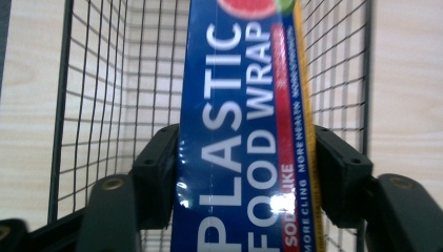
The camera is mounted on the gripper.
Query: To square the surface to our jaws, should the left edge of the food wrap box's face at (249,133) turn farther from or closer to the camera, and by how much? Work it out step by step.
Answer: Normal (right, down, forward): [-0.03, -0.28, -0.96]
Line between the fingertips: [1.00, 0.00, 0.01]
Result: Turn it closer to the camera by 2°.
